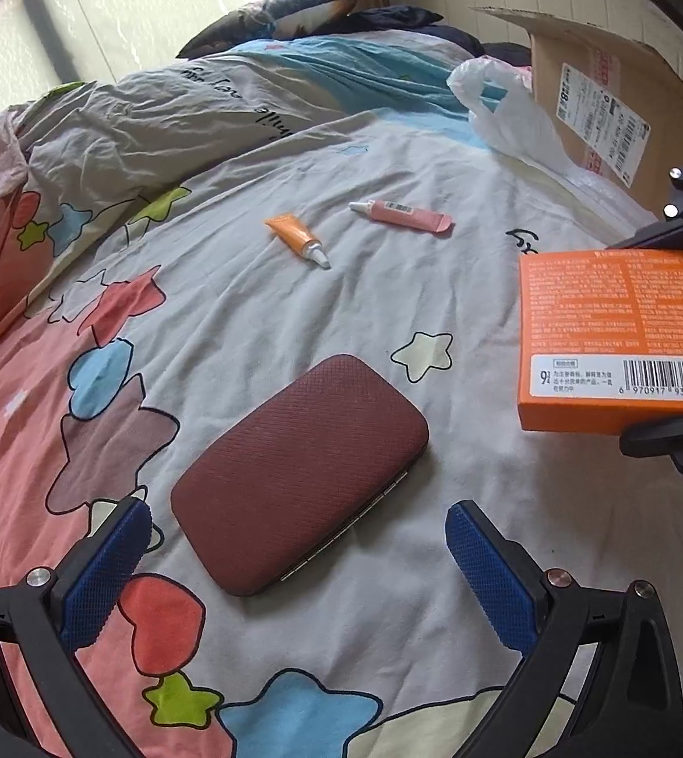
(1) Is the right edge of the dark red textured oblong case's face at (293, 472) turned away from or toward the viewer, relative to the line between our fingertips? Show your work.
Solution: Normal (right, down, forward): x=-0.10, y=-0.53, z=-0.84
Line between the fingertips: x=0.99, y=0.01, z=0.13
Result: toward the viewer
